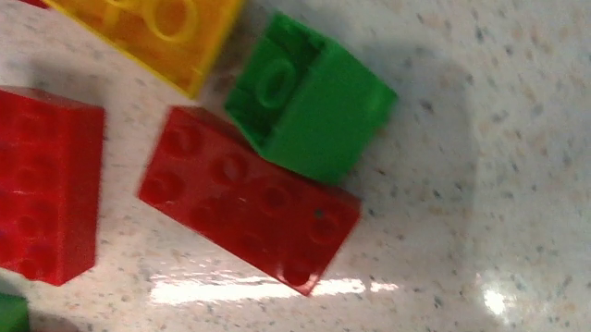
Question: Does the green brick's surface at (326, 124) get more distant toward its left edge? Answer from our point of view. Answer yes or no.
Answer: No

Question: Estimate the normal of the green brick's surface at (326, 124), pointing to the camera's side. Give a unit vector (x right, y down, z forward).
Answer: (0.45, 0.43, -0.78)

